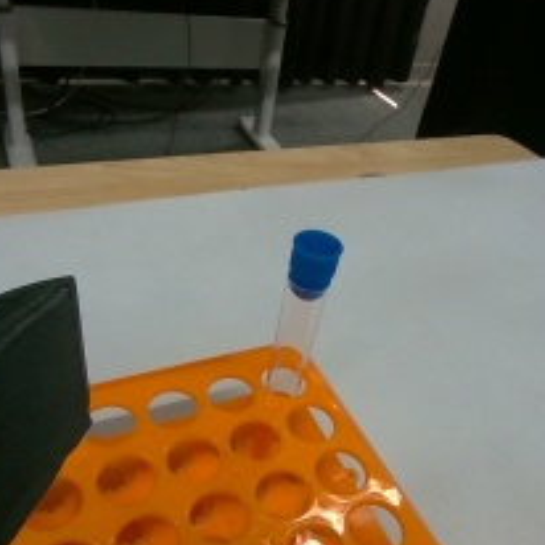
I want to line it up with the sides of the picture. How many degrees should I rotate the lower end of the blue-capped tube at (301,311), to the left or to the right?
Turn it right by 14°.
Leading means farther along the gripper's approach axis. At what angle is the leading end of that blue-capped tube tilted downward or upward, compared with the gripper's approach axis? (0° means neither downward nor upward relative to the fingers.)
Down by 67°.
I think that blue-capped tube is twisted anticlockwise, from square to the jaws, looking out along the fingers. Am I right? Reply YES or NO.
NO
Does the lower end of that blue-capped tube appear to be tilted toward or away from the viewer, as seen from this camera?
Away.
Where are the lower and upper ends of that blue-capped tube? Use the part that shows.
(281,393) and (321,230)
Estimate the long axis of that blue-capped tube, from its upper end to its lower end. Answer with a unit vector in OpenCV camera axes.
x=-0.14, y=0.75, z=0.65
